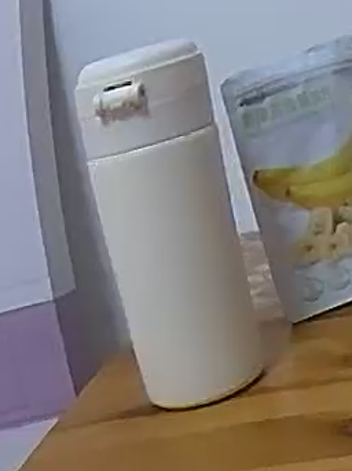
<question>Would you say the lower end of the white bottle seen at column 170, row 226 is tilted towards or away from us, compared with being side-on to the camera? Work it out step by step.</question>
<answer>Ends: lower column 207, row 405; upper column 143, row 47
Axis, upper to lower (right, down, forward): [0.21, 0.95, 0.24]
Result: away from us</answer>
